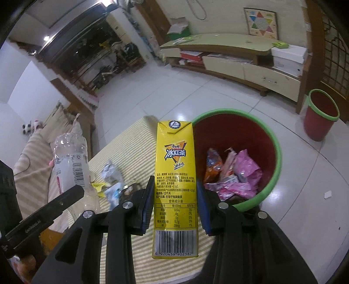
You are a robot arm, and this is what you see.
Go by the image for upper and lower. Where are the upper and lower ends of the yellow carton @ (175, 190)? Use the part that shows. (175, 120) and (175, 259)
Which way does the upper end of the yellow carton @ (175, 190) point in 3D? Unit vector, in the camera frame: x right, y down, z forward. [0.01, -0.86, 0.51]
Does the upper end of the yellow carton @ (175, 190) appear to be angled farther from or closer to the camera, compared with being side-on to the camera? Farther from the camera
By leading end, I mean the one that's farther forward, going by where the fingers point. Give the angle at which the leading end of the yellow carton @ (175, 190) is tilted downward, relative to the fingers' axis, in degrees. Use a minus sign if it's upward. -47
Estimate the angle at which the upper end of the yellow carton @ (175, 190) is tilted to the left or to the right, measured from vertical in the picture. 0 degrees
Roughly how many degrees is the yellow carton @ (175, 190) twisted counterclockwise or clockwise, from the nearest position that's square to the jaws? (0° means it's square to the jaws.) 0 degrees
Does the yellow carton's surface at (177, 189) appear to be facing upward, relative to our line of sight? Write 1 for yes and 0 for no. 1
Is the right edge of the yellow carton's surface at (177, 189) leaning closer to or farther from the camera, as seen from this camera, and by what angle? Farther from the camera by 7 degrees
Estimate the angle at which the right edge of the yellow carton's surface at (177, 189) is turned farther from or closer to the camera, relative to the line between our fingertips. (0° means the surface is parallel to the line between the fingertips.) Farther from the camera by 5 degrees
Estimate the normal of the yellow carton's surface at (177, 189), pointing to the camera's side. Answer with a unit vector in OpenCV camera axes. [0.10, -0.51, -0.85]
